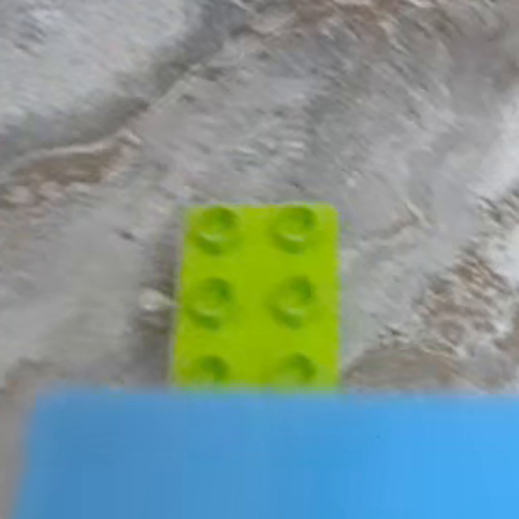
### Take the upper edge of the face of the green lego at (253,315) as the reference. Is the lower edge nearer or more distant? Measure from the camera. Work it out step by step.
Normal (right, down, forward): (-0.06, -0.58, -0.81)
Result: nearer

